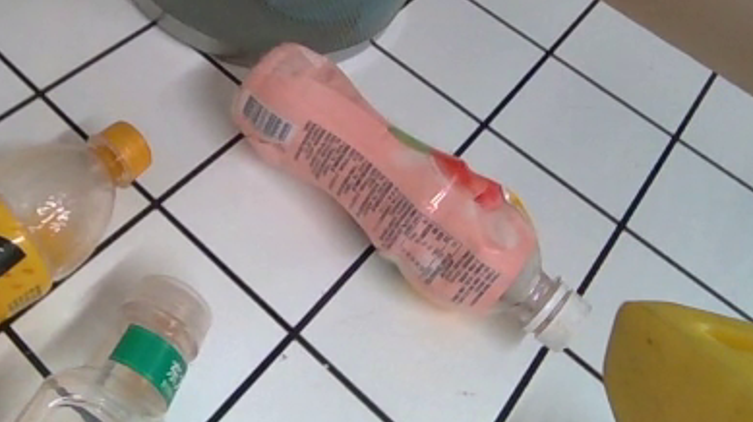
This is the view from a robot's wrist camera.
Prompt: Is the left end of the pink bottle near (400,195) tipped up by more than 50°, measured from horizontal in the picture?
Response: no

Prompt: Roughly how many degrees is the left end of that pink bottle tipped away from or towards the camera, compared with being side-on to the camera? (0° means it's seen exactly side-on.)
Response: away by 5°

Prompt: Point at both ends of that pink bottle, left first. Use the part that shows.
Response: (247,75) and (575,331)

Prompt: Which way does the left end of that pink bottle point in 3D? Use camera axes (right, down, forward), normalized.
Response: (-0.78, -0.62, 0.09)

